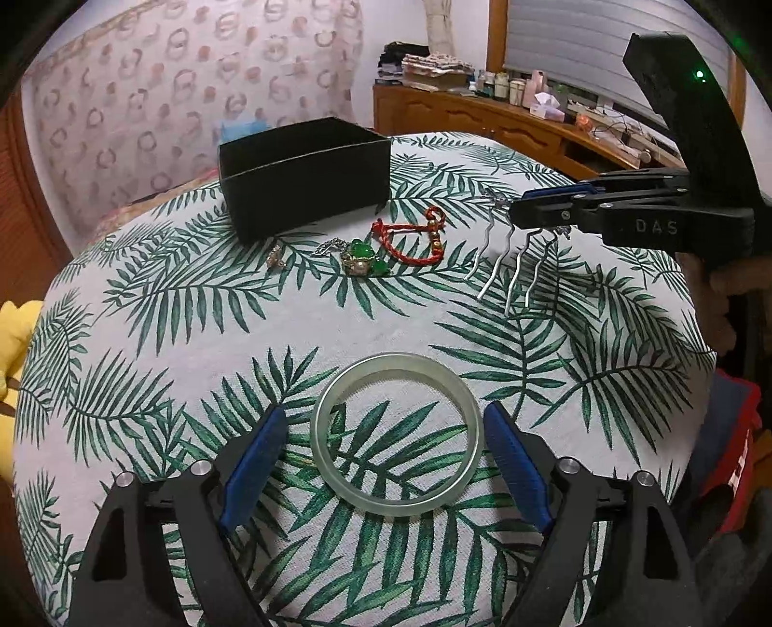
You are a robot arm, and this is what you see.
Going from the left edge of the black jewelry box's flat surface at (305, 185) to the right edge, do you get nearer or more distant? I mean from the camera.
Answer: More distant.
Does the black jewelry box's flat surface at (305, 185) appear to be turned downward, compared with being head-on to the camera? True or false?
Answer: True.
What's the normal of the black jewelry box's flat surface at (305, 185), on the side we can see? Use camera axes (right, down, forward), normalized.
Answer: [0.48, 0.68, -0.55]
